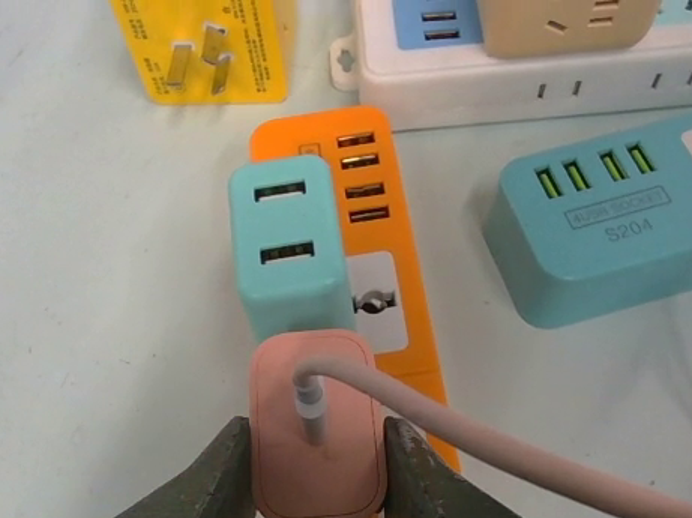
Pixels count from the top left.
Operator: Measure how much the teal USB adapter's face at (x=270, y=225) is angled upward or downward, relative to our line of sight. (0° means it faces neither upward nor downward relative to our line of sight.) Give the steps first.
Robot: Normal (right, down, forward): x=-0.06, y=-0.53, z=-0.84
Result: 35° up
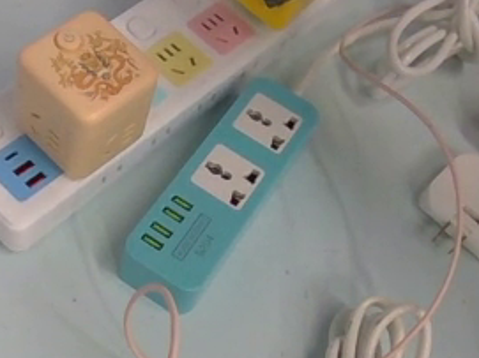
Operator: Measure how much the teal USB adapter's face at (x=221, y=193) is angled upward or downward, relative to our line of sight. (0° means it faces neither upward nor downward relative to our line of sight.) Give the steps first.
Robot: Normal (right, down, forward): x=0.25, y=-0.54, z=-0.80
Result: 33° up
